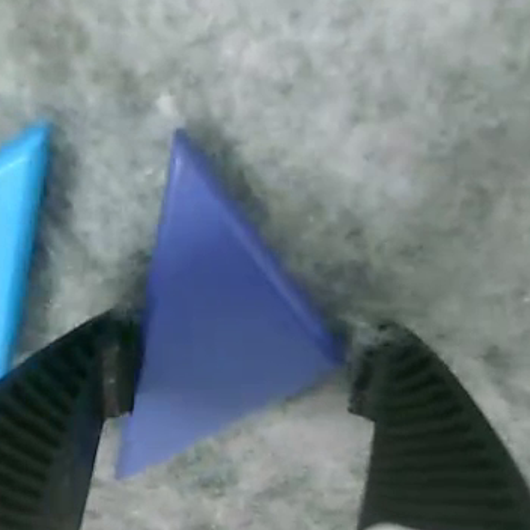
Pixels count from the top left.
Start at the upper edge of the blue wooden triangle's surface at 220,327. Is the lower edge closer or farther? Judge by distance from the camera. Farther
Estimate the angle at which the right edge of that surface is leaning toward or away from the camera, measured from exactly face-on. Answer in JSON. {"direction": "away", "degrees": 2}
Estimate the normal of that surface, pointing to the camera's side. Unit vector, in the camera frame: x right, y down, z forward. [0.08, 0.50, -0.86]
